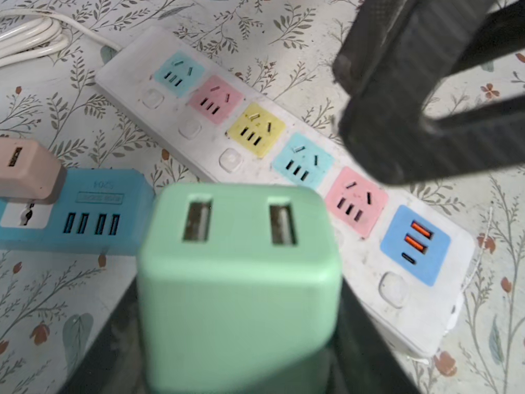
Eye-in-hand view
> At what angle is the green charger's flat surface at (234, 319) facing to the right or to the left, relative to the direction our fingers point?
2° left
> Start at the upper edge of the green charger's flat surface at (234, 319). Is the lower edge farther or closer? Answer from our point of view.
farther
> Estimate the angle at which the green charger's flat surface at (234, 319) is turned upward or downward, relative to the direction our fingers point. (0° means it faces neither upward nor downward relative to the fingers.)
14° up
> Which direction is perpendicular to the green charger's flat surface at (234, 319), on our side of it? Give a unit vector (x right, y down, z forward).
[0.04, 0.50, -0.86]
